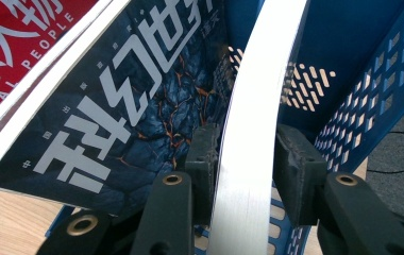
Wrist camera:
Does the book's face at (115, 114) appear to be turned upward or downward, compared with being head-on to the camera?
Down
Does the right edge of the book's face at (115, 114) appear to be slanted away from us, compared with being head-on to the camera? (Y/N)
Y
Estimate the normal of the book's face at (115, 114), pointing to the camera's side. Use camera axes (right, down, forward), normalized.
(0.88, 0.23, -0.42)
